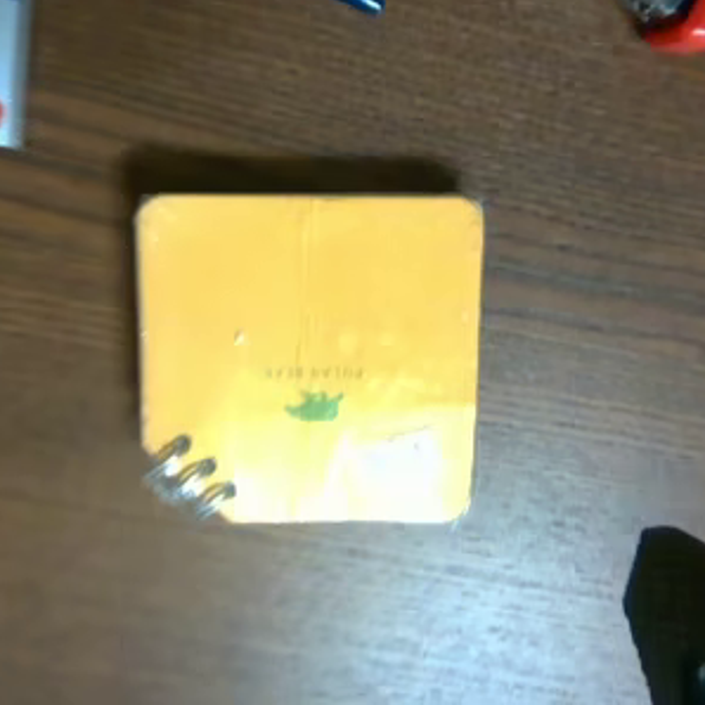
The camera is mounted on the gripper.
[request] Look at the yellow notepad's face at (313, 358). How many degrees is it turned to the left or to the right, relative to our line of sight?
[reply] 7° right
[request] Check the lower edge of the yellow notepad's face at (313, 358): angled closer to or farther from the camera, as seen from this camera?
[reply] farther
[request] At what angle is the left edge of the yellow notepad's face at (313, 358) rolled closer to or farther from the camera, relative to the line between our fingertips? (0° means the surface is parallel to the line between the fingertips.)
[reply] 4° closer
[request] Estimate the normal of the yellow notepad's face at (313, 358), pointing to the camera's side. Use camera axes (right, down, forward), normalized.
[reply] [0.17, 0.26, -0.95]
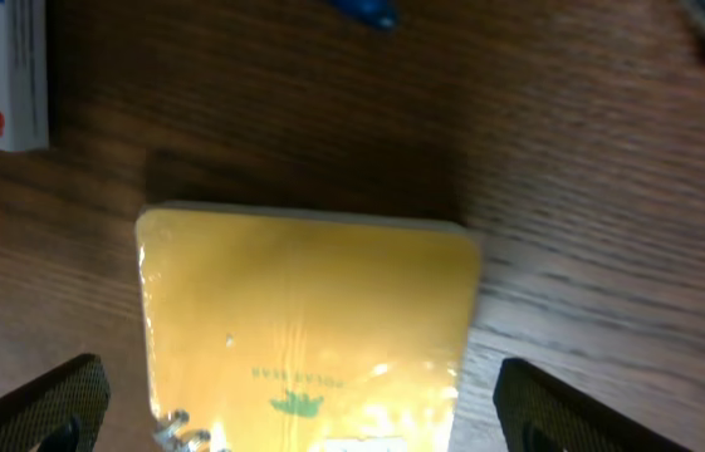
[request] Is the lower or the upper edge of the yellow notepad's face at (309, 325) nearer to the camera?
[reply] upper
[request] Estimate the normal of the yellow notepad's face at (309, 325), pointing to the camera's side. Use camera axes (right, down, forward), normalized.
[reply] [0.02, 0.29, -0.96]
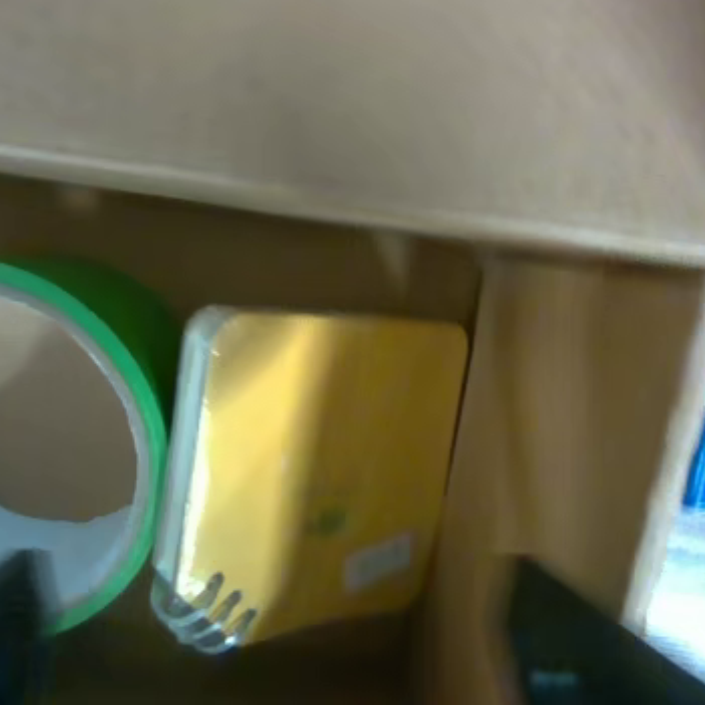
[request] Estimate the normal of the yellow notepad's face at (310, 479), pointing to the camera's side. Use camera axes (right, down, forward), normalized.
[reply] [0.64, 0.18, -0.75]
